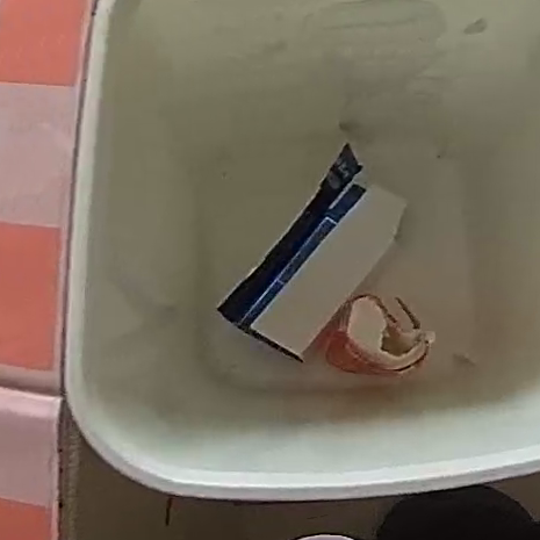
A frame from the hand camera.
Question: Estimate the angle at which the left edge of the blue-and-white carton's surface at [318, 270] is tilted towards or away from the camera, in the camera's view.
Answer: 0 deg.

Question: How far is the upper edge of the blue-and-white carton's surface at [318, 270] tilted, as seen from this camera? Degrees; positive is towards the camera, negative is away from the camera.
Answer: -6

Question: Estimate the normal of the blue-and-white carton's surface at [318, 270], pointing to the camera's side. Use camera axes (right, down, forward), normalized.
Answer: [-0.06, -0.11, -0.99]

